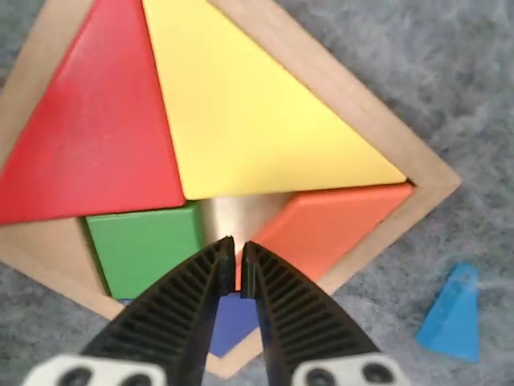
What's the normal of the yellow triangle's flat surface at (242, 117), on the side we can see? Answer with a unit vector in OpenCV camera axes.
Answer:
x=-0.04, y=0.42, z=-0.91
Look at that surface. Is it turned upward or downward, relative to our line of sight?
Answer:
Down.
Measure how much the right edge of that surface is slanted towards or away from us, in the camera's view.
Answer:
4 degrees towards.
